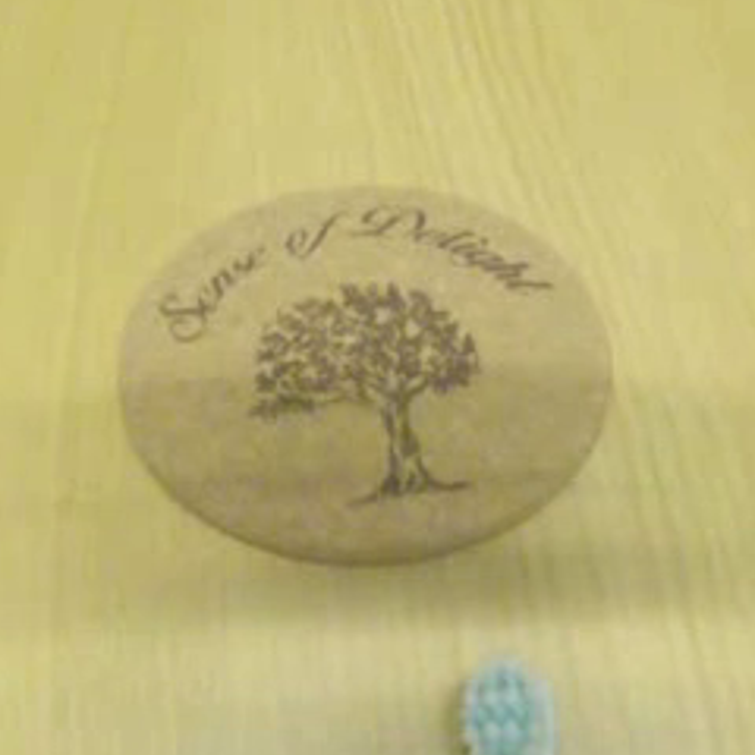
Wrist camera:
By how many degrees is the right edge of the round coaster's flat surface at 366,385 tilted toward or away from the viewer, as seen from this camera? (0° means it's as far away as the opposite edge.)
1 deg toward
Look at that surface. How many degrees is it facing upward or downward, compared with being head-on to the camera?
33 deg up
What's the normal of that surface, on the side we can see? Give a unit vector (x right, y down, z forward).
[-0.01, -0.55, -0.83]
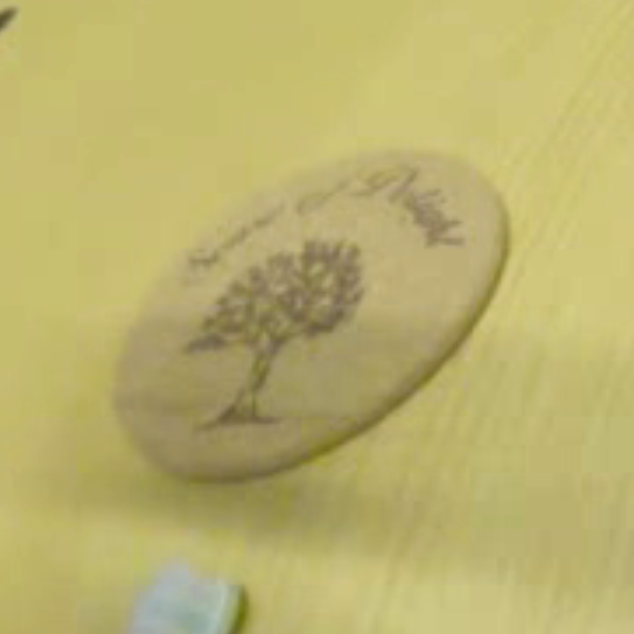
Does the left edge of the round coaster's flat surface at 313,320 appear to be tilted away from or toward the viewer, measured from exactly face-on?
away
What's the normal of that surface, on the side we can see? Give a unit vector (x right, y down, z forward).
[-0.50, -0.61, -0.62]
